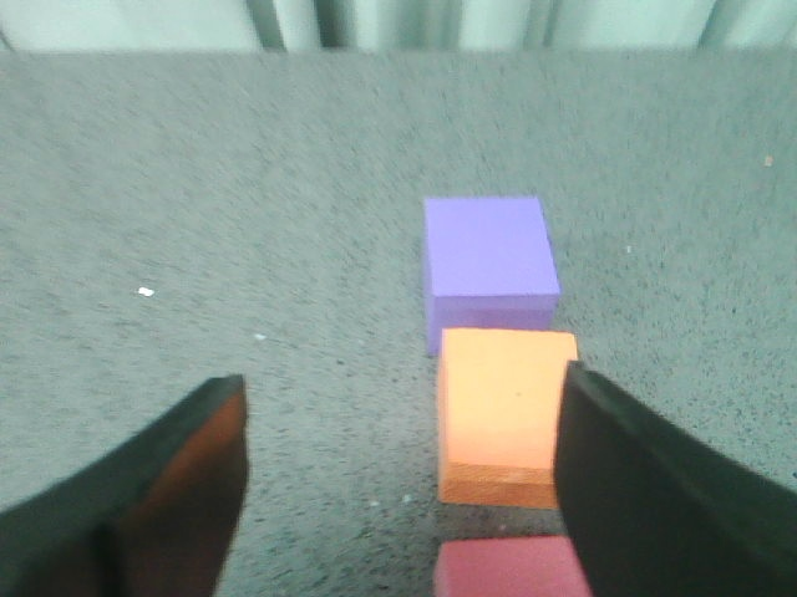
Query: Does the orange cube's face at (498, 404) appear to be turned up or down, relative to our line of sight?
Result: up
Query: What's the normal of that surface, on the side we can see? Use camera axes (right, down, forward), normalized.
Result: (0.01, -0.54, -0.84)
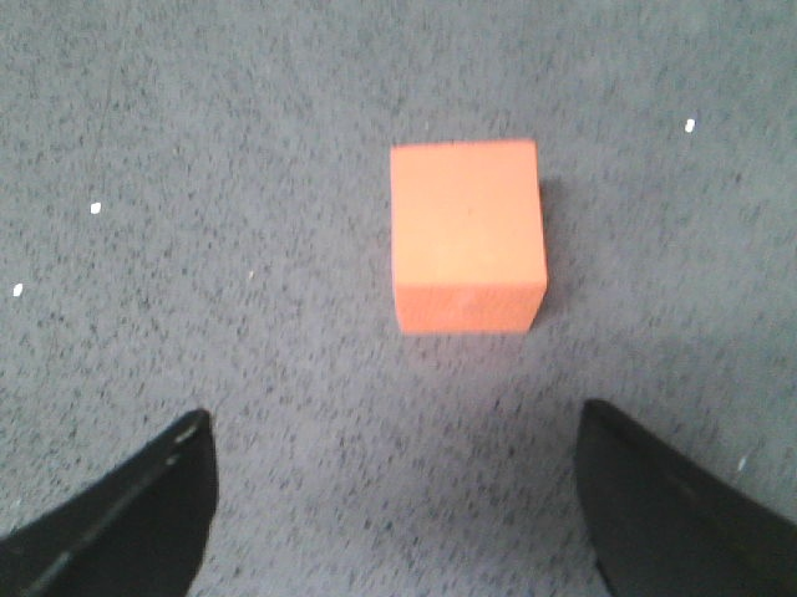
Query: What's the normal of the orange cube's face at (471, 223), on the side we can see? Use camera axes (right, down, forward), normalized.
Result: (-0.05, -0.36, -0.93)
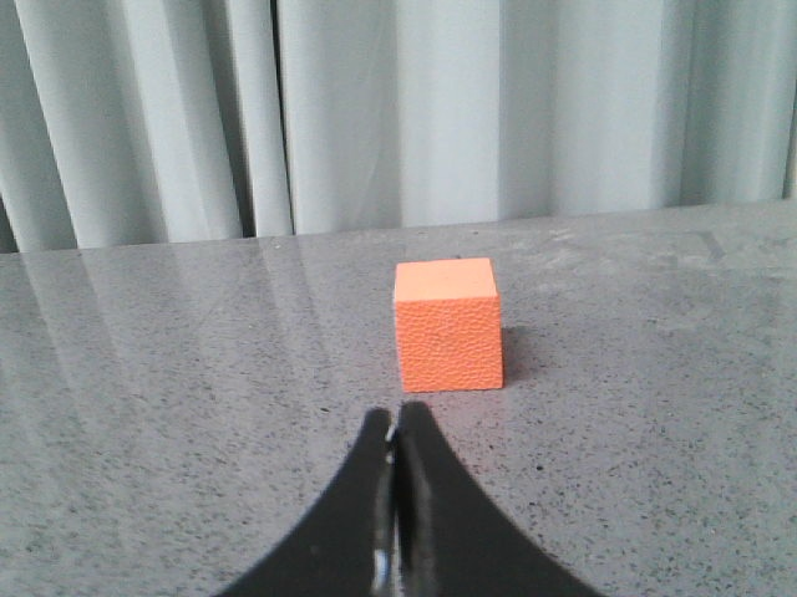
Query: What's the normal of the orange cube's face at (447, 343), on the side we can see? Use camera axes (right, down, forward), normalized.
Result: (-0.05, 0.40, -0.91)
